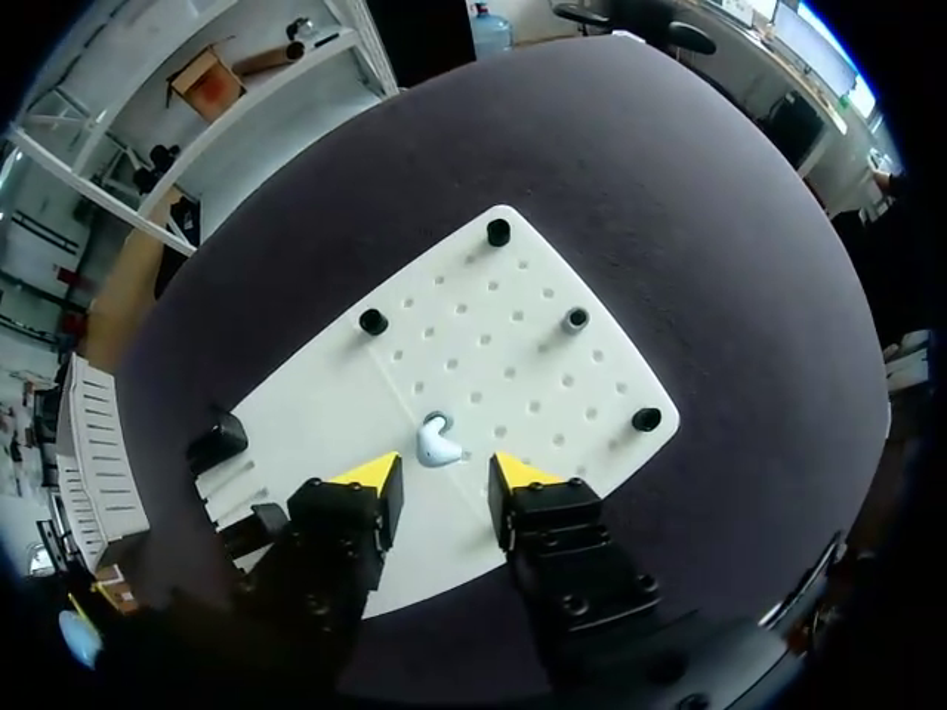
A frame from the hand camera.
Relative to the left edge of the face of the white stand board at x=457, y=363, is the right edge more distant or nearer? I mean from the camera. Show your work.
Normal (right, down, forward): (-0.09, -0.18, -0.98)
Result: Nearer.
